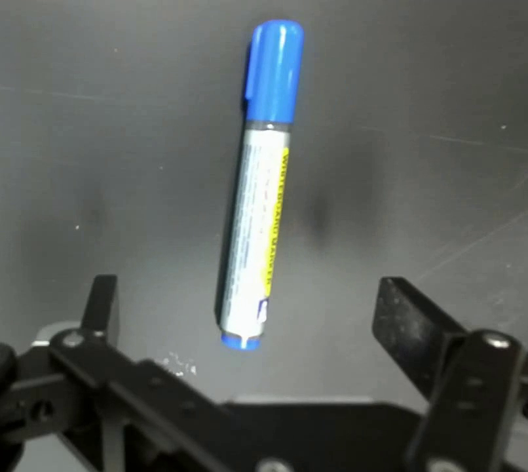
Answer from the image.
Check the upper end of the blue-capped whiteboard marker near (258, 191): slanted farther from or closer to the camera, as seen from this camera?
closer
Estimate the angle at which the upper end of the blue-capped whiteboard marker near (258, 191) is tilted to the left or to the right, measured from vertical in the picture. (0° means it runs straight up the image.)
right by 8 deg
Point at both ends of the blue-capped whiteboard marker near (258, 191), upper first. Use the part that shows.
(282, 20) and (236, 348)
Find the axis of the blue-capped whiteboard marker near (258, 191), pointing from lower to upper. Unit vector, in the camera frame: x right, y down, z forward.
x=0.14, y=-0.97, z=-0.22
